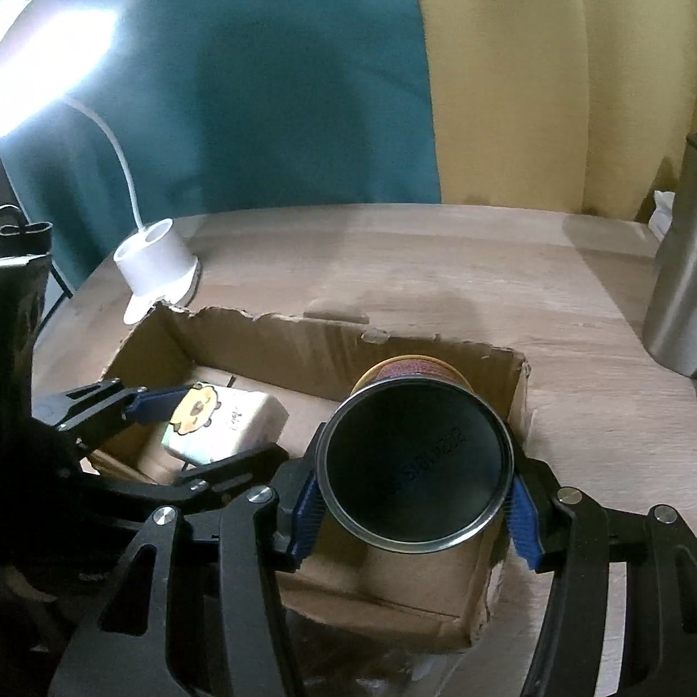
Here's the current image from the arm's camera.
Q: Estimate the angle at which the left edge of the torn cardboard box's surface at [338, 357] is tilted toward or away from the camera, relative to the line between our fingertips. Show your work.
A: Normal (right, down, forward): x=-0.43, y=0.67, z=-0.60
Line between the fingertips: x=0.98, y=0.01, z=-0.20
Result: 17 deg away from the camera
